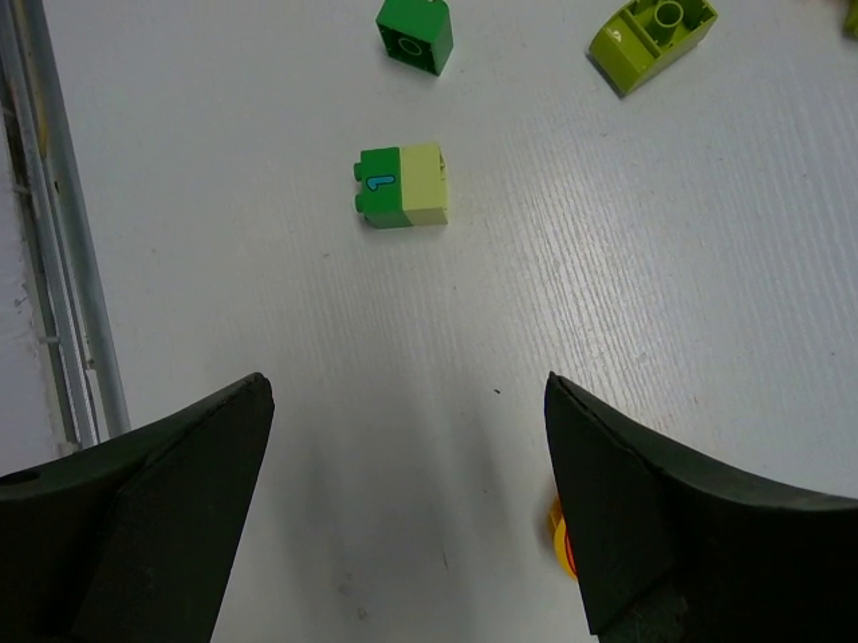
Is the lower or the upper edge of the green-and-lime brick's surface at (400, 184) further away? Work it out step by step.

Normal (right, down, forward): (-0.13, -0.07, -0.99)
Result: the upper edge

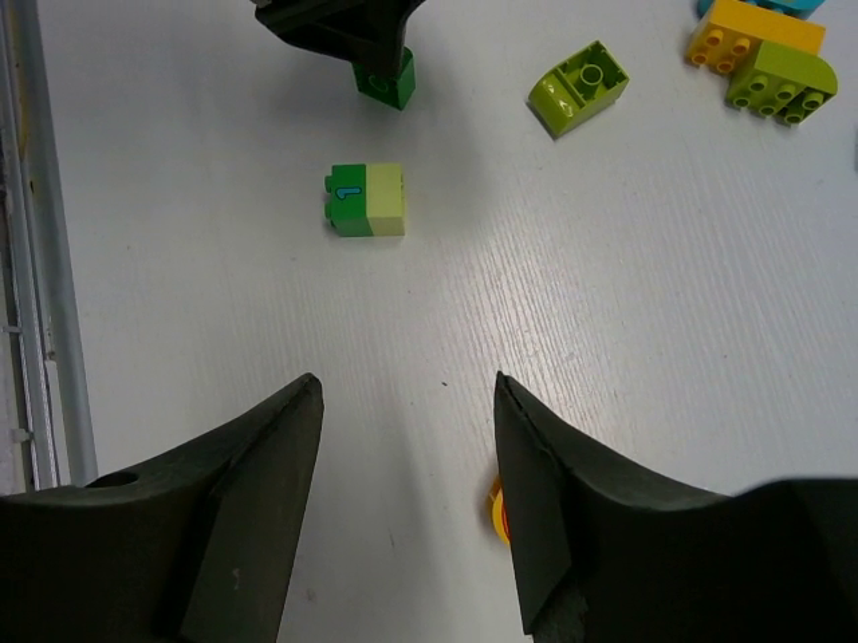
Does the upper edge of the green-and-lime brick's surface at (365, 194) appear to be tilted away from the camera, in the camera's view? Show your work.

Normal (right, down, forward): (-0.02, -0.16, -0.99)
Result: yes

